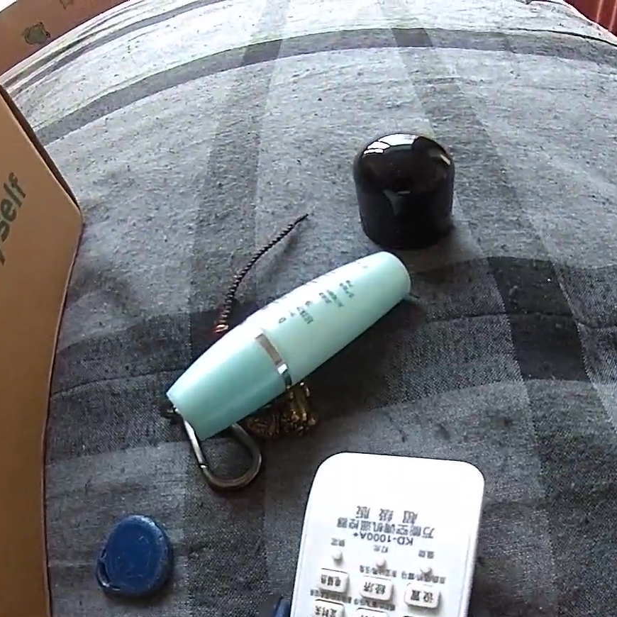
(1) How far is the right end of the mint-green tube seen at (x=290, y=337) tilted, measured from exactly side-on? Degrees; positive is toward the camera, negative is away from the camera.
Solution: -18
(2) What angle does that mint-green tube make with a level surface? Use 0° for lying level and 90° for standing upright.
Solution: 7°
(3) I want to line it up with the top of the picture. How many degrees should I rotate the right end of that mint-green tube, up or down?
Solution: turn it 36° down
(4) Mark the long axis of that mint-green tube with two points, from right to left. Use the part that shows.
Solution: (x=402, y=263) and (x=184, y=420)
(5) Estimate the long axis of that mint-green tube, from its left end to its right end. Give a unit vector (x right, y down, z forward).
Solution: [0.77, -0.53, 0.35]
